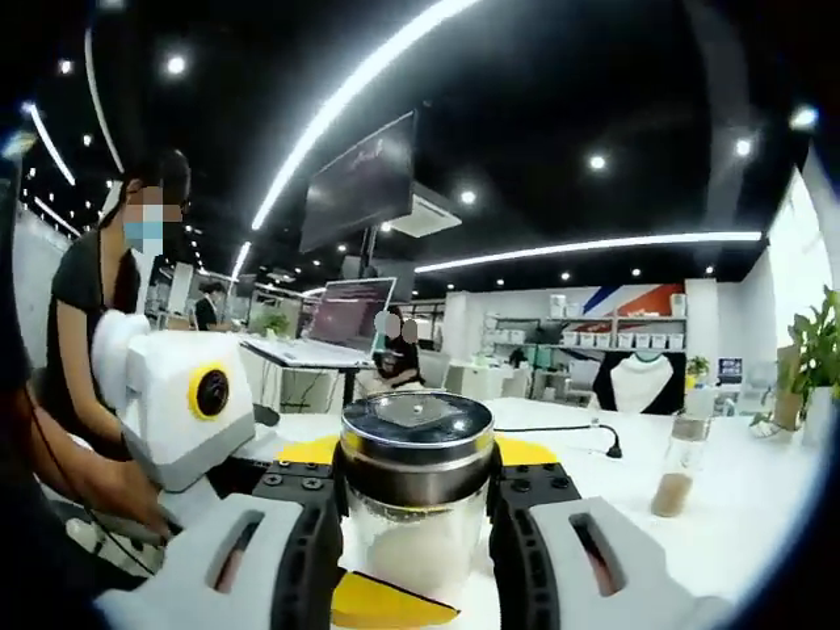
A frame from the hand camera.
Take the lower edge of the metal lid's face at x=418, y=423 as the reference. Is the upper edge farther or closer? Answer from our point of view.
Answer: farther
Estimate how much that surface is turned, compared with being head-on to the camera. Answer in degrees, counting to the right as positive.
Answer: 4
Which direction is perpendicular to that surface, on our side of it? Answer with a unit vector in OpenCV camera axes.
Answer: [0.03, -1.00, -0.09]
